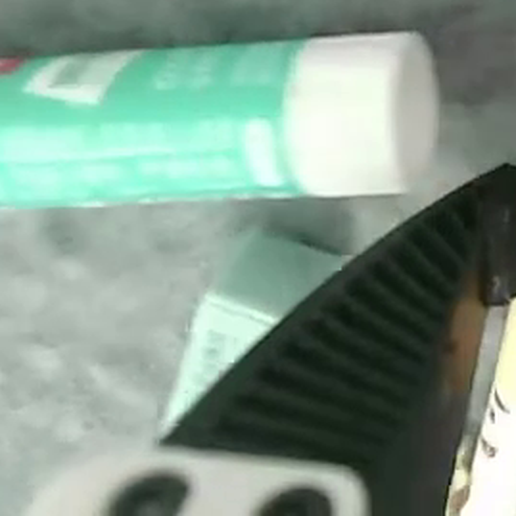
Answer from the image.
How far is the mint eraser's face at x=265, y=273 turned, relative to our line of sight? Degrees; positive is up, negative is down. 29
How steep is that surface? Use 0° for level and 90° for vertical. 71°.
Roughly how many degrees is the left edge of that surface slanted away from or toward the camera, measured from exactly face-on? Toward the camera by 1°.
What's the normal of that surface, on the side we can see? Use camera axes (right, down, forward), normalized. x=0.01, y=-0.51, z=-0.86
